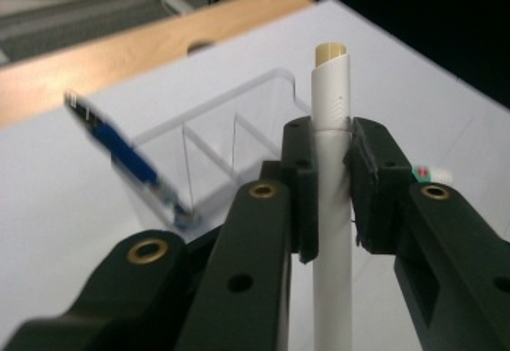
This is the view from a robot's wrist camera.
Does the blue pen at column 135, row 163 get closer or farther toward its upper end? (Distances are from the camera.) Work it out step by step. Ends: upper column 65, row 93; lower column 193, row 222
Axis, lower to upper (right, down, forward): x=-0.39, y=-0.64, z=-0.66
Result: closer
